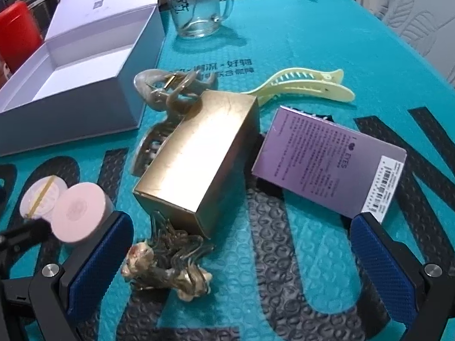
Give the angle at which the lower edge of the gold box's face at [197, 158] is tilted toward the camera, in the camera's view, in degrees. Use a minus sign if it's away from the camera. 40
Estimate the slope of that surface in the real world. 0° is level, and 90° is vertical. 1°
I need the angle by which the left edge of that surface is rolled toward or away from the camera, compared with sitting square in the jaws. 7° away
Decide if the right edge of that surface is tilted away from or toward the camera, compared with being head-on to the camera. Toward
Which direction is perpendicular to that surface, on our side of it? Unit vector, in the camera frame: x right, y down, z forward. [-0.15, -0.59, -0.79]
